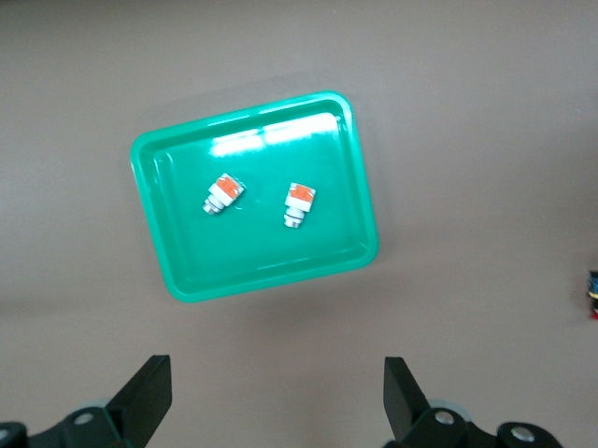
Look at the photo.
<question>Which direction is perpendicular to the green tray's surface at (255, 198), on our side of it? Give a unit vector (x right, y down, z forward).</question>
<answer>x=-0.03, y=0.13, z=-0.99</answer>
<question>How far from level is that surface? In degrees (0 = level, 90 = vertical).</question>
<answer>0°</answer>
